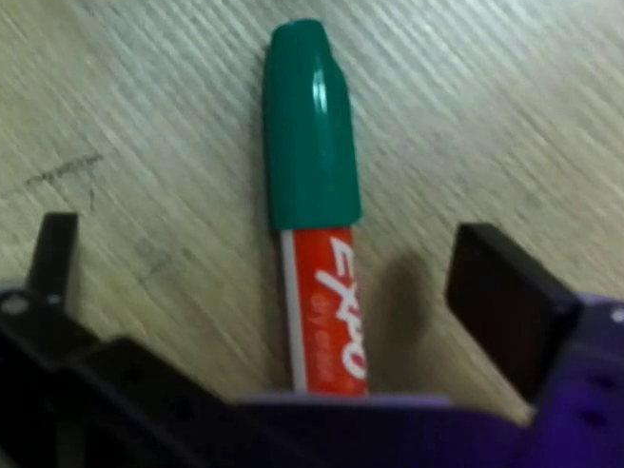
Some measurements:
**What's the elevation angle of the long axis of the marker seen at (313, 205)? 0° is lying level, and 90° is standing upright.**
2 degrees

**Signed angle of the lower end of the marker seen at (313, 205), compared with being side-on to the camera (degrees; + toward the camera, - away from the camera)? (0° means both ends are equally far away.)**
4

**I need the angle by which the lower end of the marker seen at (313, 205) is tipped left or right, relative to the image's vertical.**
5 degrees right

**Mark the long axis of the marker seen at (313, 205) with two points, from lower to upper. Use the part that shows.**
(329, 395) and (297, 20)

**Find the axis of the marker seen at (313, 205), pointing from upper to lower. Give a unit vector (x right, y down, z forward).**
(0.07, 1.00, -0.02)

